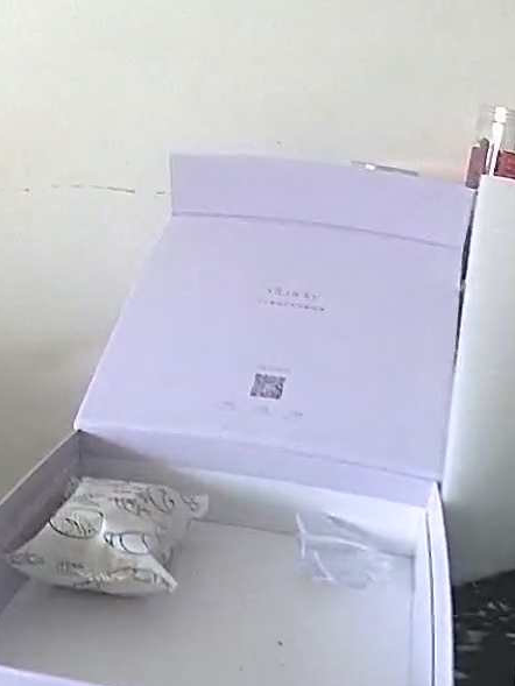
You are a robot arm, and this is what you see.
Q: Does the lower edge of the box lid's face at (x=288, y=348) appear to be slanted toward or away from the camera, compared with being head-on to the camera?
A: Toward
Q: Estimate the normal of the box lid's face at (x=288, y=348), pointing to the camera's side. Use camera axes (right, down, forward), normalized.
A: (-0.02, -0.69, -0.73)
